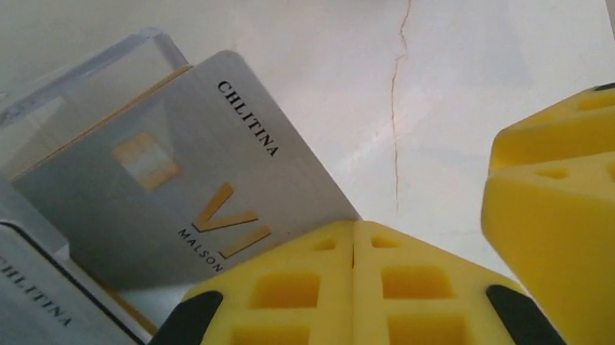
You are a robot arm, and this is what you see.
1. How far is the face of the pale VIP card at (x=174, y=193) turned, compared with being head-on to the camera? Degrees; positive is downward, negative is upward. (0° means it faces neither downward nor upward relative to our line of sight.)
27
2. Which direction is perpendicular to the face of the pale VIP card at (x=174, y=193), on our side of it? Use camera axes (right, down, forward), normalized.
x=0.15, y=0.42, z=-0.89
